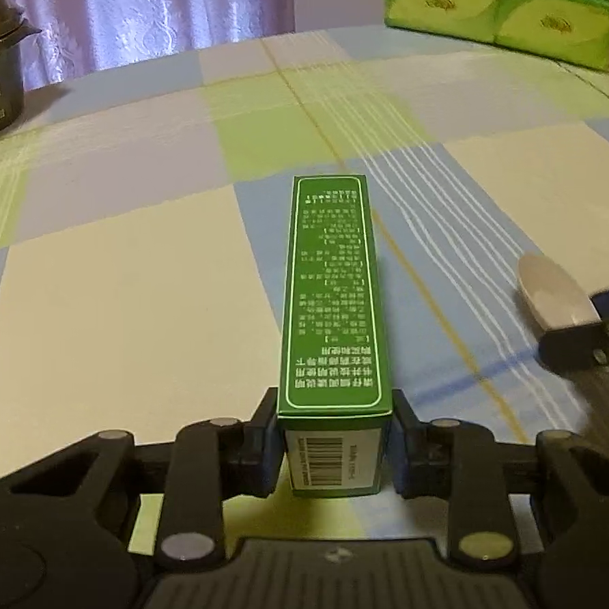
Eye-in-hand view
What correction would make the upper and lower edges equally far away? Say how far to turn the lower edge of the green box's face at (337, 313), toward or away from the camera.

Turn it away from the camera by 42°.

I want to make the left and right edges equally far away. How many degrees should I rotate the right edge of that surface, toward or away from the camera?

Turn it away from the camera by 2°.

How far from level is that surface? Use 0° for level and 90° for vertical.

1°.

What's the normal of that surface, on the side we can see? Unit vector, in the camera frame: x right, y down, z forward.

[-0.07, -0.68, -0.73]

